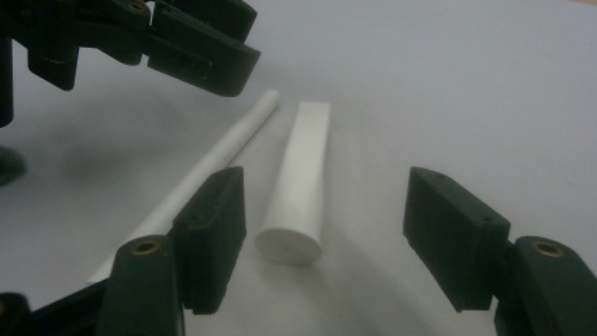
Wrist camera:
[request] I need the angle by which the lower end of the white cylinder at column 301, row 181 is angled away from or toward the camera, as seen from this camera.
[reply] 44° toward.
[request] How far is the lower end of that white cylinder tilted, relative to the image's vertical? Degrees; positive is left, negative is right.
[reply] 10
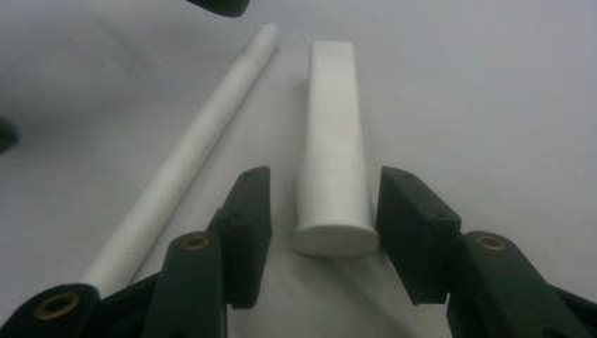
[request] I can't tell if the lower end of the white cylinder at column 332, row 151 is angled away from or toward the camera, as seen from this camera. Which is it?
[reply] Toward.
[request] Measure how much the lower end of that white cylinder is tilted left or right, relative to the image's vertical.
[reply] 0°.
